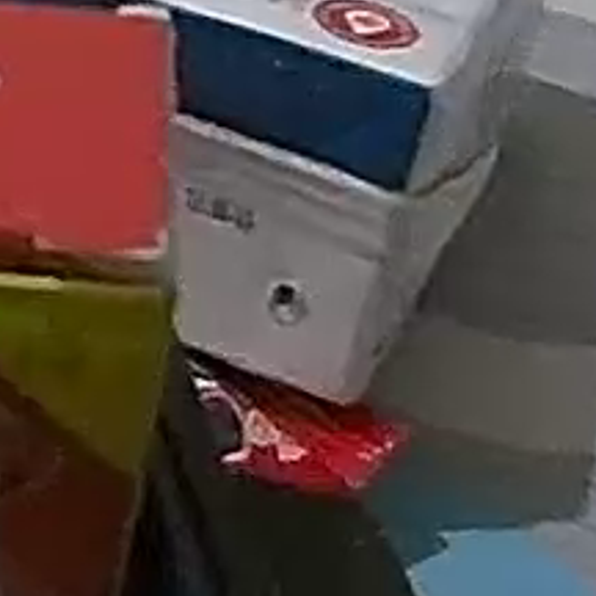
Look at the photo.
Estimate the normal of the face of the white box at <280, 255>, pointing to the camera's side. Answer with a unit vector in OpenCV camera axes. x=-0.33, y=0.46, z=-0.82
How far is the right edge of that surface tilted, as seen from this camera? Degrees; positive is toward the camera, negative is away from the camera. 22
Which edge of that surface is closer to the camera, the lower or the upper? The upper edge
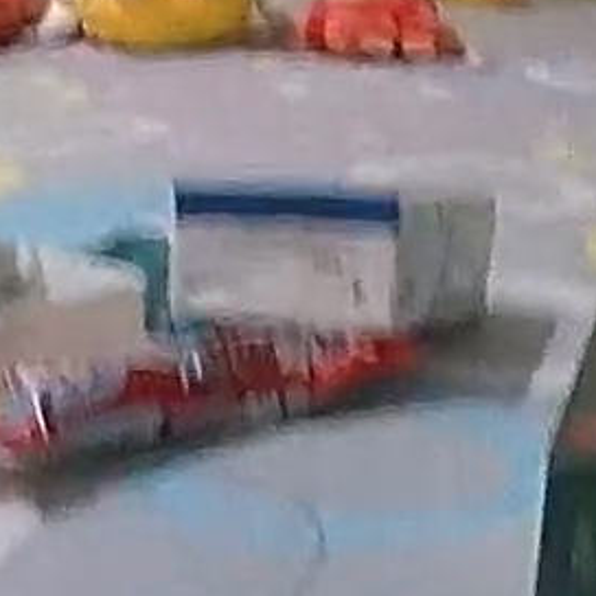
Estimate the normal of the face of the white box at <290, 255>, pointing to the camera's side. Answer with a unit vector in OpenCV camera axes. x=-0.40, y=0.09, z=-0.91
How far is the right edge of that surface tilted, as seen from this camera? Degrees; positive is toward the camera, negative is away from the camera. 24
